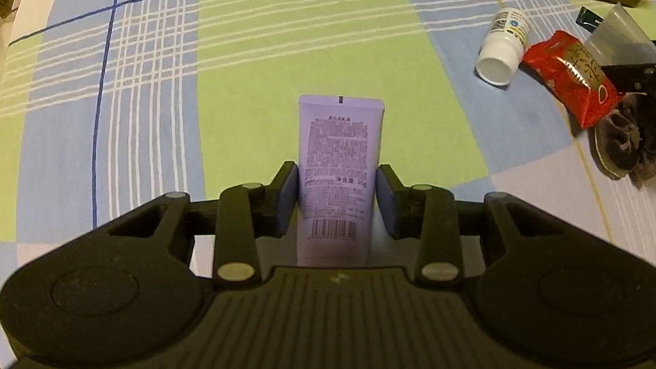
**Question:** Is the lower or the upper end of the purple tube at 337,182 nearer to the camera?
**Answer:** Upper

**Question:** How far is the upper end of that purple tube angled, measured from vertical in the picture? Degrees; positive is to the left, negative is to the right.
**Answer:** -4

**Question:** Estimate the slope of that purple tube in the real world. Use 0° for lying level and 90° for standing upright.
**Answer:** 29°

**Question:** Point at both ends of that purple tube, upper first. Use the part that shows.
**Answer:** 344,96 and 330,268

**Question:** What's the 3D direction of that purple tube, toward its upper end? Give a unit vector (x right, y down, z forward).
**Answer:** x=0.07, y=-0.95, z=-0.30

